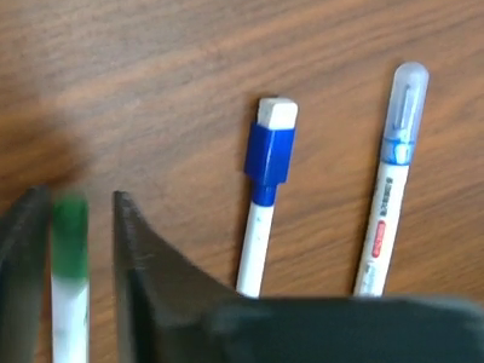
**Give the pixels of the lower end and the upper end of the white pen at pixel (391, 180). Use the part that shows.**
(367, 298) and (415, 62)

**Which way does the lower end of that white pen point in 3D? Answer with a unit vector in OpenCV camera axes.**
[-0.12, 0.93, 0.34]

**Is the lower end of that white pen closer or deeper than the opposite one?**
deeper

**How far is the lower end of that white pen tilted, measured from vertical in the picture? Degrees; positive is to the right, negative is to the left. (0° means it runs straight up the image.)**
-11

